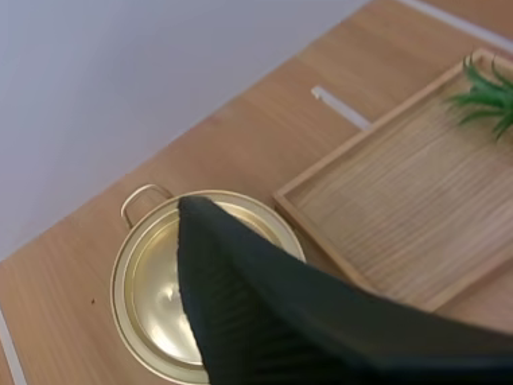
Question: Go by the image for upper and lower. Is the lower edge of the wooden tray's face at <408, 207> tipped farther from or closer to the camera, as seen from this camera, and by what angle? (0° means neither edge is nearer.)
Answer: closer to the camera by 28 deg

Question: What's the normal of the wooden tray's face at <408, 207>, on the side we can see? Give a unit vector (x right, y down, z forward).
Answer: [-0.17, -0.48, -0.86]

